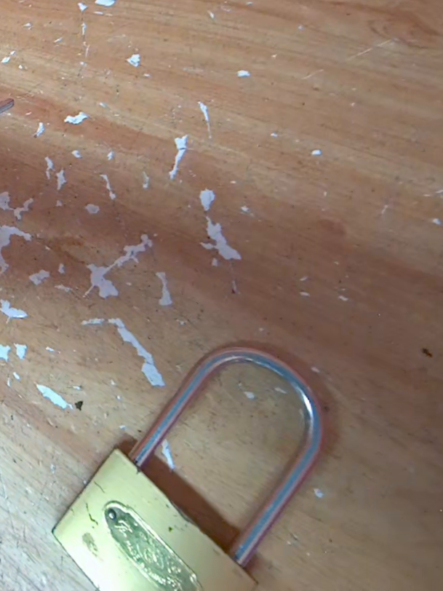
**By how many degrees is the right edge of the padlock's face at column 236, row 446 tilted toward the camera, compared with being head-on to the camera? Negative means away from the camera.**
-10

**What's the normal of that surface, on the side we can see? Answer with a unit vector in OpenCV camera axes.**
[0.17, -0.14, -0.98]

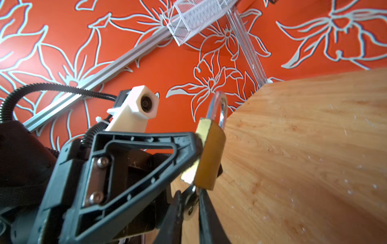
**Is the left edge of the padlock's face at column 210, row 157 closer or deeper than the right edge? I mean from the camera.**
Closer.

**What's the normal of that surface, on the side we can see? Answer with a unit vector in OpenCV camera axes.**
[0.73, 0.06, -0.68]

